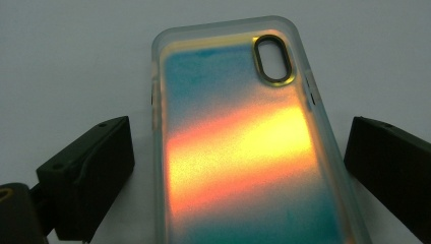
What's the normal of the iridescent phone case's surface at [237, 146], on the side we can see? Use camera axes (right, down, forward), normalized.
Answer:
x=-0.03, y=-0.39, z=-0.92
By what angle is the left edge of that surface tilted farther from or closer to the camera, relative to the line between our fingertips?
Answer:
2 degrees farther
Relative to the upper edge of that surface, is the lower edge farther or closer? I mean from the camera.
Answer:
closer
